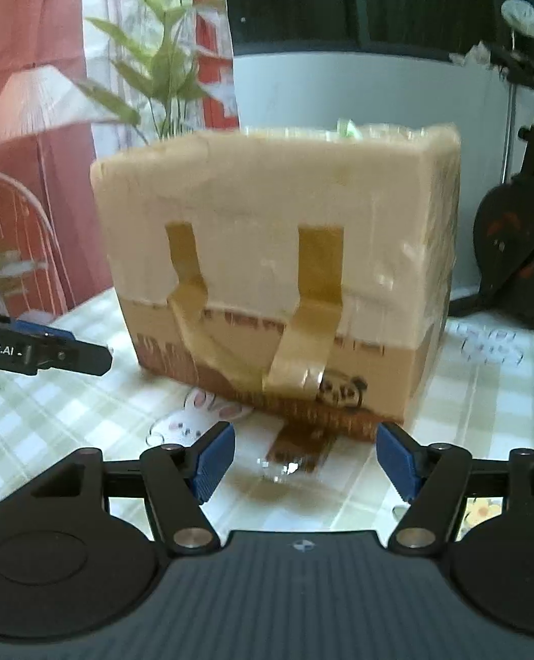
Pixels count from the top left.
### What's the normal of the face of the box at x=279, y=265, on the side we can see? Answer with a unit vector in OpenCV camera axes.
(-0.51, 0.48, -0.71)

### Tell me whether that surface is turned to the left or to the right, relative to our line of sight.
Left

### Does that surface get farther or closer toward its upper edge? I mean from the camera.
Closer

